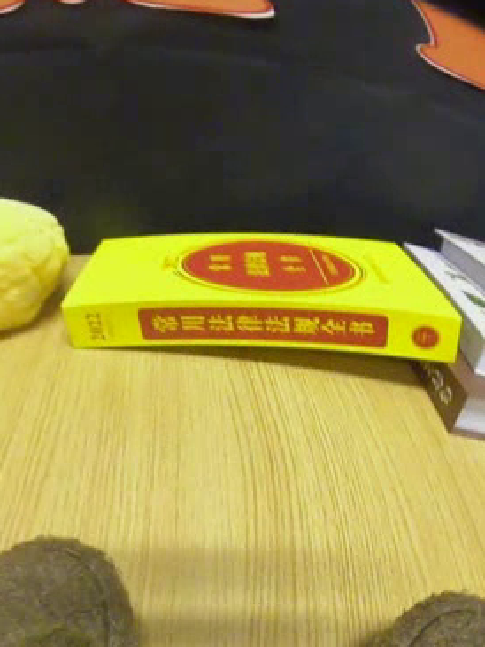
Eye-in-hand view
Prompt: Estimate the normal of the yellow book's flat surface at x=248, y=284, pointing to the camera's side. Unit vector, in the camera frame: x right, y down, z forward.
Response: [-0.04, -0.89, -0.46]

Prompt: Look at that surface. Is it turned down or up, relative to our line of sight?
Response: up

